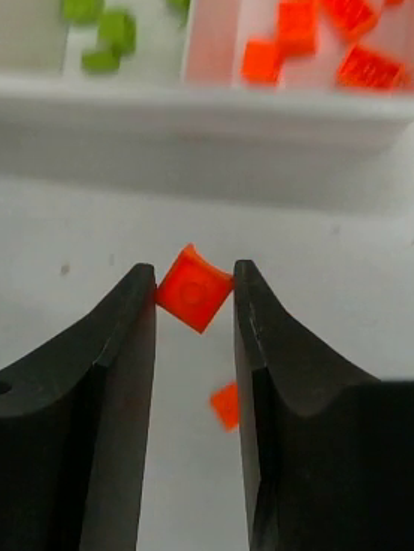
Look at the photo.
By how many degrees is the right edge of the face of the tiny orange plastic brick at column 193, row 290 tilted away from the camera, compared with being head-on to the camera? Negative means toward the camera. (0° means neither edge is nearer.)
-3

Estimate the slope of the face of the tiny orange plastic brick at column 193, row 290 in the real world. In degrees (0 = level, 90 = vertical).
14°

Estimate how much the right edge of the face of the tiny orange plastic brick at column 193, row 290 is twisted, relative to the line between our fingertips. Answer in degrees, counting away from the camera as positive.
0

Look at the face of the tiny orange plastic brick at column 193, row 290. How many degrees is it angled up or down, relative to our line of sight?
0°

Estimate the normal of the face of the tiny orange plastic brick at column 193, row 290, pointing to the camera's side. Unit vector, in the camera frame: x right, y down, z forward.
(-0.02, -0.03, -1.00)

